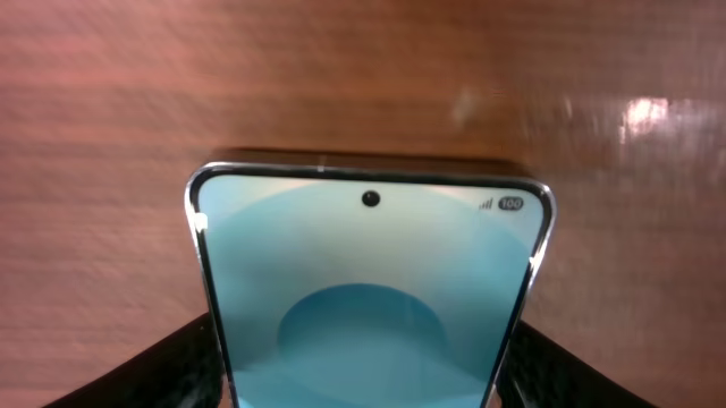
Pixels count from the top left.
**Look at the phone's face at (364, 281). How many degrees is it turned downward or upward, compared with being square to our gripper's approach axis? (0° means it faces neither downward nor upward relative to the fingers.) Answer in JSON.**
{"direction": "up", "degrees": 1}

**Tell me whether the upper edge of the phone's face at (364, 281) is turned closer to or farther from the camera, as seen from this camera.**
closer

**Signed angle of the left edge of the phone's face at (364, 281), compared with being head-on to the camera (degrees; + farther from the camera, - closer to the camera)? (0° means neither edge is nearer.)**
1

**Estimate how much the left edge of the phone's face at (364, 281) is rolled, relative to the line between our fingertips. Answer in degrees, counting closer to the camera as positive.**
-1

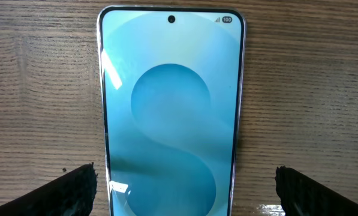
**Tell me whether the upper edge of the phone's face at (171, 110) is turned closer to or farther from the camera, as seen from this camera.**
closer

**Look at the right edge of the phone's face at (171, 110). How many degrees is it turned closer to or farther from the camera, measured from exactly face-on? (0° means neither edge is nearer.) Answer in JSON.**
{"direction": "closer", "degrees": 5}

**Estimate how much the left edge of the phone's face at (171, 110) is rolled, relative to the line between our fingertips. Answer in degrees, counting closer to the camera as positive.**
1

